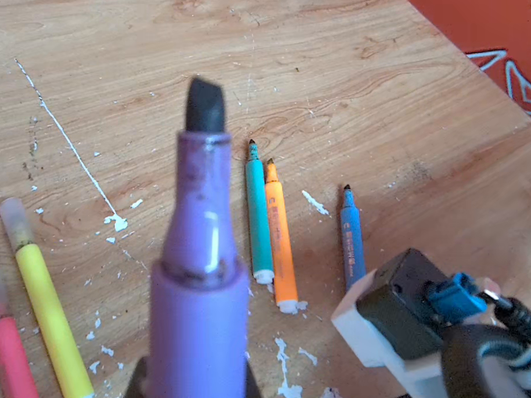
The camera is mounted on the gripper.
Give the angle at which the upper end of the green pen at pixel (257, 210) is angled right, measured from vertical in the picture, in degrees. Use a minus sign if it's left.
-5

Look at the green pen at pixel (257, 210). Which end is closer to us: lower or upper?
lower

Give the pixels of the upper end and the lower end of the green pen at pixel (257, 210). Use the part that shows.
(251, 140) and (264, 284)

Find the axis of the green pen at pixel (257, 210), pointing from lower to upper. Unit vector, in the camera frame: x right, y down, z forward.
x=-0.08, y=-0.86, z=0.50

